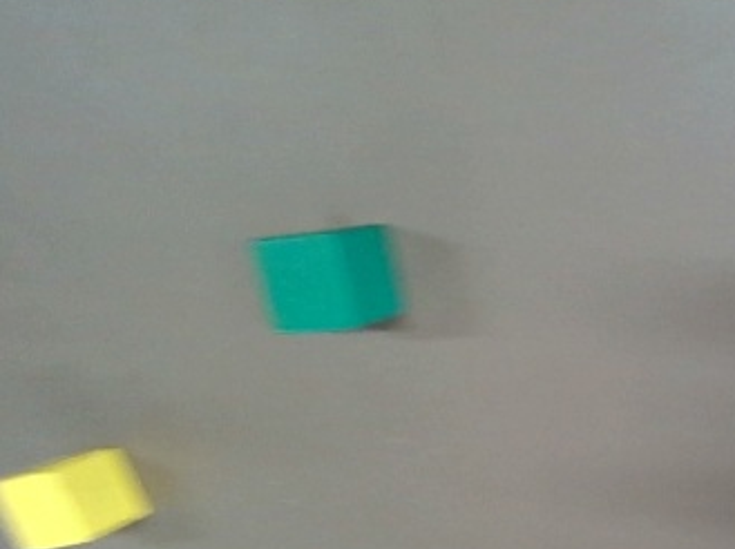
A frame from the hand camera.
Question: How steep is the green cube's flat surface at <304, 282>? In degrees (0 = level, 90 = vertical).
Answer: 3°.

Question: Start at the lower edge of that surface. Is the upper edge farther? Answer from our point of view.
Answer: No.

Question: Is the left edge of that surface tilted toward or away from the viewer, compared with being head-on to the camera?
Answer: Away from the viewer.

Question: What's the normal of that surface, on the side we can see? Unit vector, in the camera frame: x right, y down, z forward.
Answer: x=-0.52, y=0.17, z=-0.84

